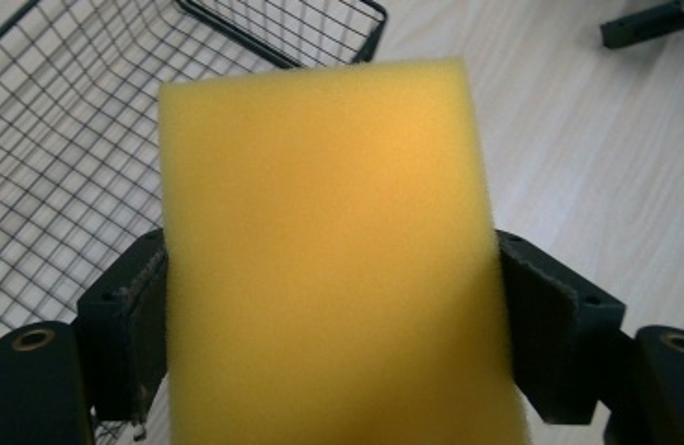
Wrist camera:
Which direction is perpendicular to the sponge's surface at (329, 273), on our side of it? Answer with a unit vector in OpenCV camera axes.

(0.12, -0.14, -0.98)

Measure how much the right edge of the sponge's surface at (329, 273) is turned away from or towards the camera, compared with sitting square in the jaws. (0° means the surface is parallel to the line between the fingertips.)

0°.

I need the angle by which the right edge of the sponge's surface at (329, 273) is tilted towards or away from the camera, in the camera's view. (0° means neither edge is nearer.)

5° away from the camera.

